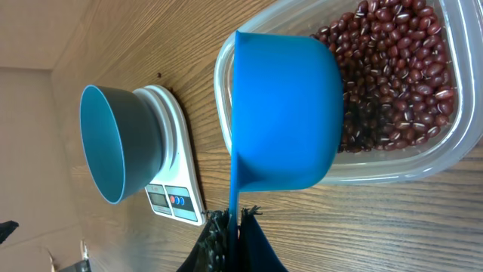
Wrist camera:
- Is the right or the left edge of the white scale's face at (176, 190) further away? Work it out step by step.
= Normal (right, down, forward): [-0.65, 0.25, -0.72]
Result: Left
